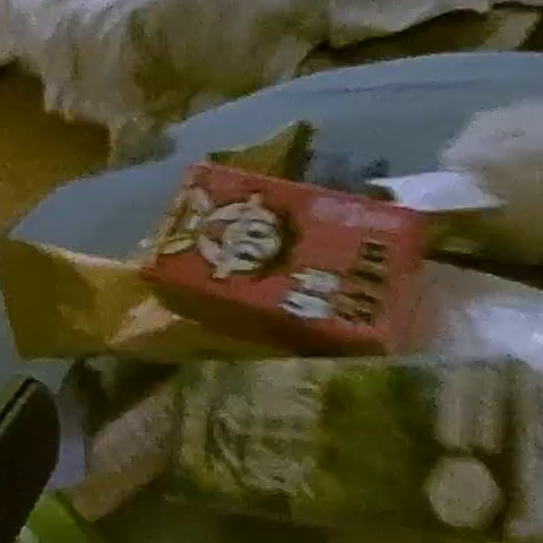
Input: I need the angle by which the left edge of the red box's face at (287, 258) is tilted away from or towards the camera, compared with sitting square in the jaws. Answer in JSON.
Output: {"direction": "away", "degrees": 4}
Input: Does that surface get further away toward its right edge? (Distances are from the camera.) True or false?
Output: false
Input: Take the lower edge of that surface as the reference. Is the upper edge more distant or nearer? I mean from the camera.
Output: more distant
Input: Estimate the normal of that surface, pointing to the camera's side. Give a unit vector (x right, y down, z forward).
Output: (-0.15, -0.47, -0.87)
